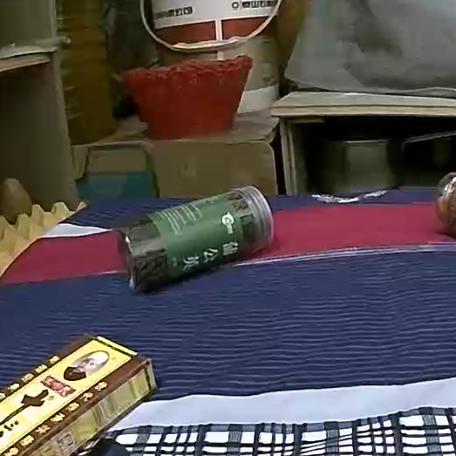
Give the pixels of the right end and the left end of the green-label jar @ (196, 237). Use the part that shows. (270, 209) and (123, 268)
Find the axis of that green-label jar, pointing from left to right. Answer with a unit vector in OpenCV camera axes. x=0.85, y=-0.33, z=0.42
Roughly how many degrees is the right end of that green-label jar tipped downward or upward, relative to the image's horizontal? 22 degrees up
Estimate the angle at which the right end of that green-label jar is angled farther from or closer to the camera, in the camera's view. 22 degrees farther
